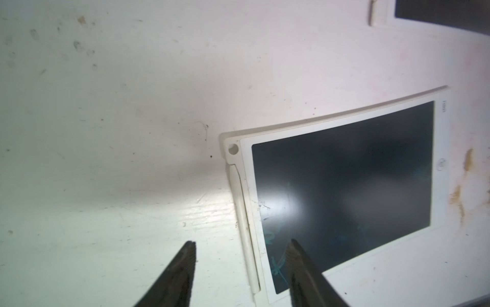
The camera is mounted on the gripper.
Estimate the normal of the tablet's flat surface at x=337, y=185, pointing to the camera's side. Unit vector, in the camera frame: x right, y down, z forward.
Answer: x=0.24, y=0.17, z=-0.96
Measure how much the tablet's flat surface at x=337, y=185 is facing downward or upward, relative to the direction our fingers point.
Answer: Up by 18 degrees.
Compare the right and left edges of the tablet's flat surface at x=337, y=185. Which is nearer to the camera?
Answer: Left.
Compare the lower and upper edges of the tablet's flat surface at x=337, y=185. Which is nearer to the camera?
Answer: Upper.
